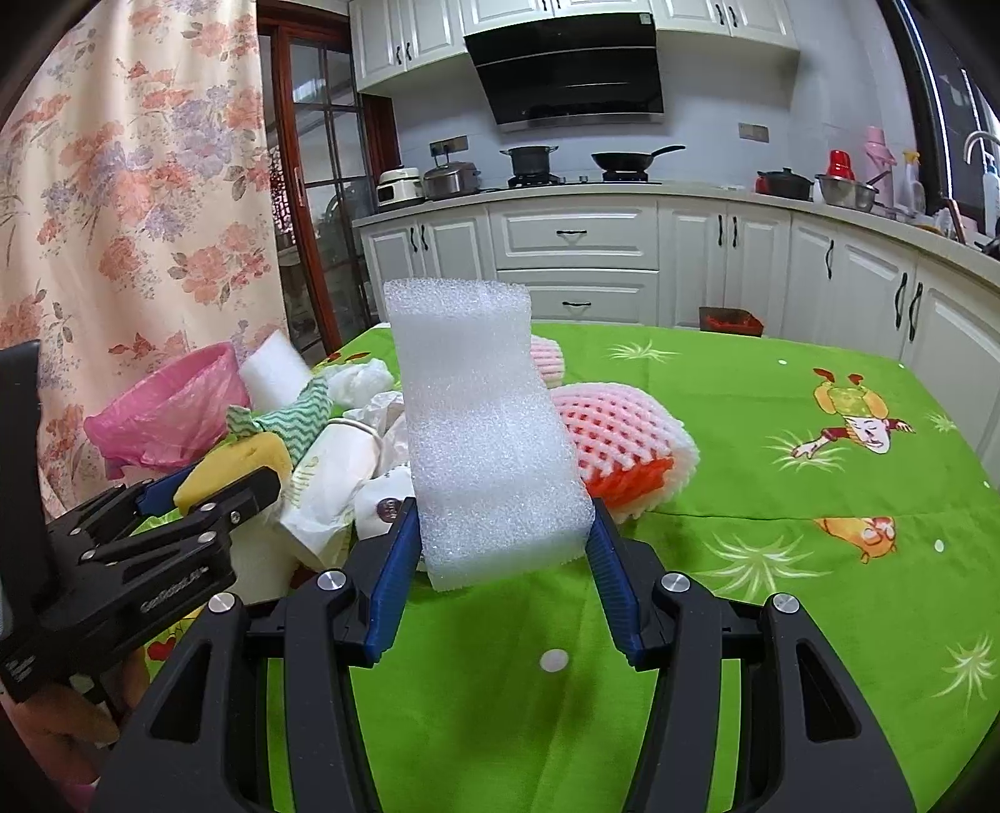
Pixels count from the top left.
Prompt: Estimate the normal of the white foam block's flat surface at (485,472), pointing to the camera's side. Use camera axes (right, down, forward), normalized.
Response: [-0.07, -0.51, -0.86]

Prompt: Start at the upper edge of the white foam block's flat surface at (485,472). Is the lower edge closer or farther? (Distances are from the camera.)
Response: Closer.

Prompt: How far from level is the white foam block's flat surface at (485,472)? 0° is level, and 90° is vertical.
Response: 27°.

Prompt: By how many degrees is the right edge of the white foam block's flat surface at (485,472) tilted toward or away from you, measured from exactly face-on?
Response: 7° toward.

